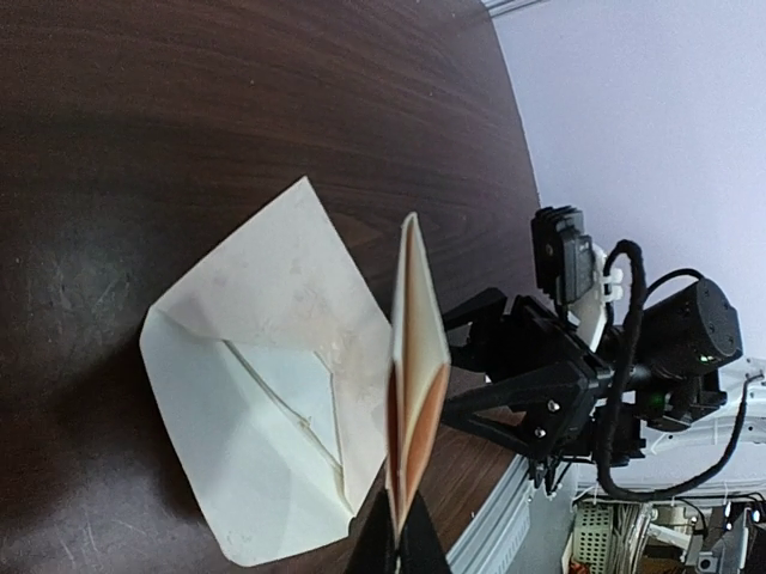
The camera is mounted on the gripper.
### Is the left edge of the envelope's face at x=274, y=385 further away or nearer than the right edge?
nearer

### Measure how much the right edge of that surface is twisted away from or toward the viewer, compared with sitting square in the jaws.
away from the viewer by 55°

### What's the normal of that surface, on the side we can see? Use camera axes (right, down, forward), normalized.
(0.79, -0.12, -0.60)

